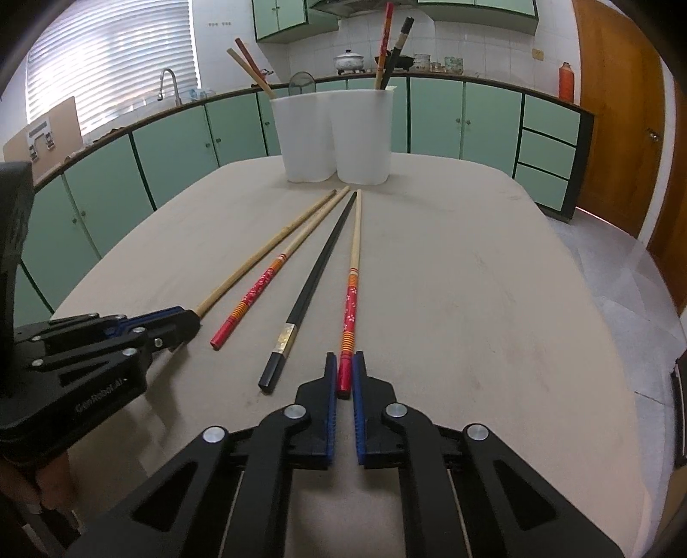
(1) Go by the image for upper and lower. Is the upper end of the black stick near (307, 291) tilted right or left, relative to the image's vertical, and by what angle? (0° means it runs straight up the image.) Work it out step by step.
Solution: Ends: upper (356, 192); lower (263, 391)
Result: 25° right.
